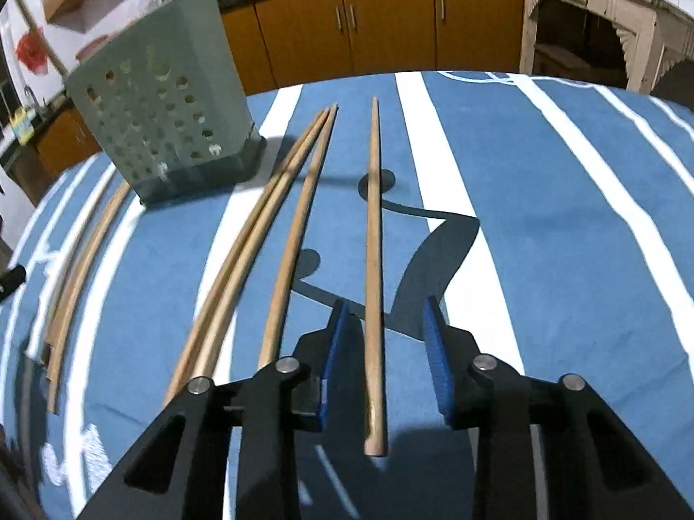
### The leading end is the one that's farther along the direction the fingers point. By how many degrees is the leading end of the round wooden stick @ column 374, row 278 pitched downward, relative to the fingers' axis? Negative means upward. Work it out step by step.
Ends: upper column 375, row 97; lower column 375, row 456
Axis, lower to upper (right, down, forward): [0.06, -0.83, 0.56]
Fingers: [0.12, -0.35, 0.93]
Result: -36

